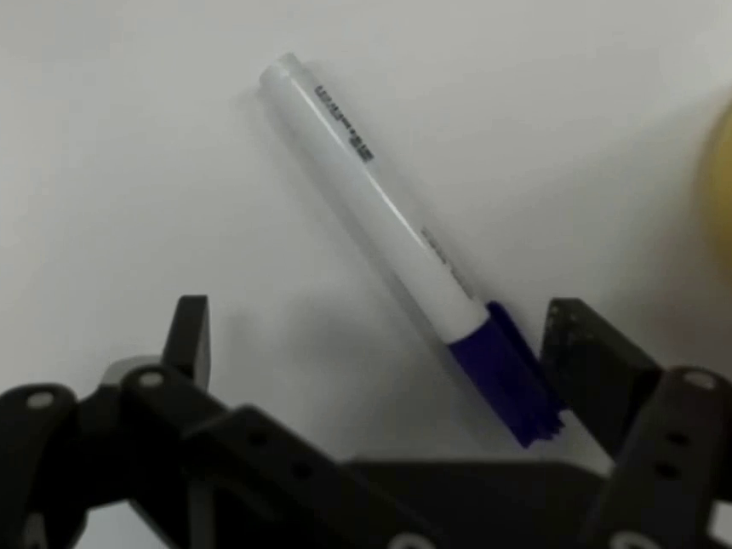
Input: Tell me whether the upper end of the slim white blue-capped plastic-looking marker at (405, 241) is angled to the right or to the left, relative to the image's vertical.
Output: Left.
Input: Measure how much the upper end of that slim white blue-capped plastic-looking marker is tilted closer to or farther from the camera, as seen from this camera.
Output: 1 degree farther.
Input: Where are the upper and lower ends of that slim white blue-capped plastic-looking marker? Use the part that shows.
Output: (272, 64) and (552, 436)
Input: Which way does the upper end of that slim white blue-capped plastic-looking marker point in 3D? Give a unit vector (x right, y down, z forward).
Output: x=-0.58, y=-0.81, z=0.01
